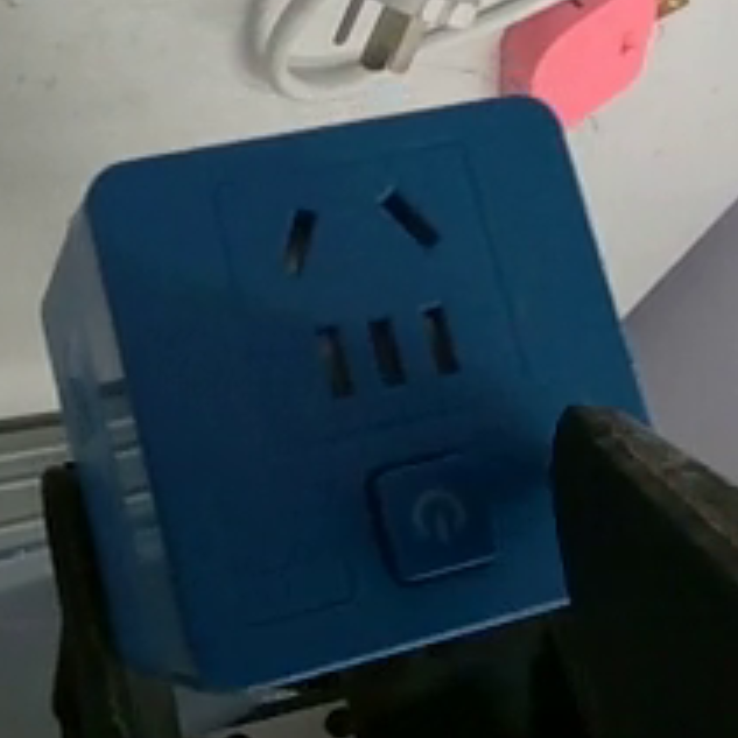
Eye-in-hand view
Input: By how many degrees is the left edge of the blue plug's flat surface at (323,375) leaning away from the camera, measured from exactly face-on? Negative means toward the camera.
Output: -15
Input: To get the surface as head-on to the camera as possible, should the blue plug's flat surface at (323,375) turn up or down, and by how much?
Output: turn it down by 8 deg
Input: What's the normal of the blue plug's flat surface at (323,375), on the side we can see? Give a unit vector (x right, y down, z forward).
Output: (0.29, -0.14, -0.95)
